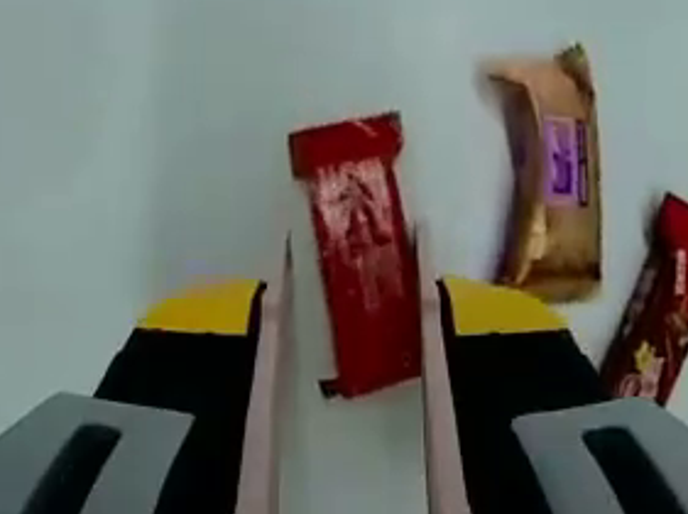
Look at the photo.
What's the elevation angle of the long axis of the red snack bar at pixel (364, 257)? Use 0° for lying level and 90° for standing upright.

1 deg.

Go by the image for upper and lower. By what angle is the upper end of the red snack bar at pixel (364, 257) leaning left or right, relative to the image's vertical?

11 deg left.

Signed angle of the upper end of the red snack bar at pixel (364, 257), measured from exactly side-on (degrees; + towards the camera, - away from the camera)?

-1

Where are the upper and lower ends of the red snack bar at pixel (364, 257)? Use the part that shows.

(338, 122) and (391, 390)

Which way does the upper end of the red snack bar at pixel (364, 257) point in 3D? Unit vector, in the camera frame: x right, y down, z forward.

x=-0.18, y=-0.98, z=0.03

